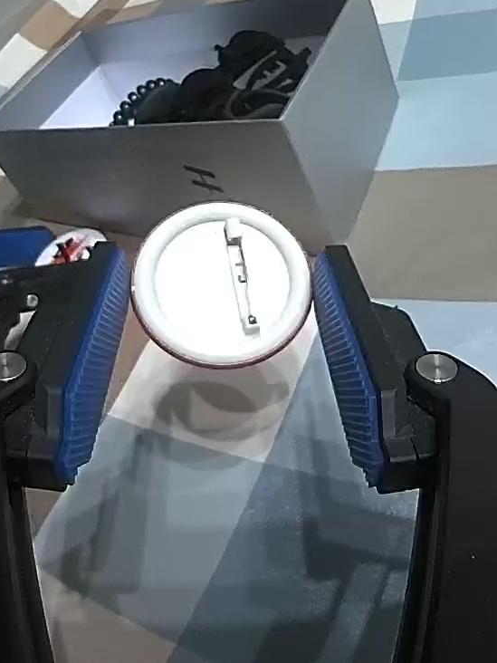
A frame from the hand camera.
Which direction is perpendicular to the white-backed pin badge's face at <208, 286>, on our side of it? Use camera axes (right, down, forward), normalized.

x=0.07, y=-0.29, z=-0.95

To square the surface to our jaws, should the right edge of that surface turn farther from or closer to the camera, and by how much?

Turn it 1 degree closer to the camera

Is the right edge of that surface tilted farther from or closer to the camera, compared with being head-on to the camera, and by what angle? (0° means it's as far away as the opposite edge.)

0 degrees

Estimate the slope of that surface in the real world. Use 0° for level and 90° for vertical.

30 degrees

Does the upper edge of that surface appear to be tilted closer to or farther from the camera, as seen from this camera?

Farther from the camera

